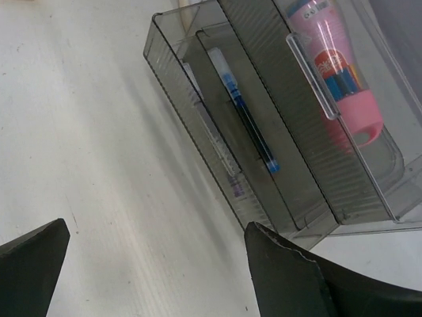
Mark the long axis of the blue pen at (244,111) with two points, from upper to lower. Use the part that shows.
(212,48) and (275,172)
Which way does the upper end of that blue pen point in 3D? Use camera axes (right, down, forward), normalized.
(-0.44, -0.89, 0.12)
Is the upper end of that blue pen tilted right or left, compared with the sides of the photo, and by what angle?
Left by 27°
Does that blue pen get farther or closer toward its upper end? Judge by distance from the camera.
Farther
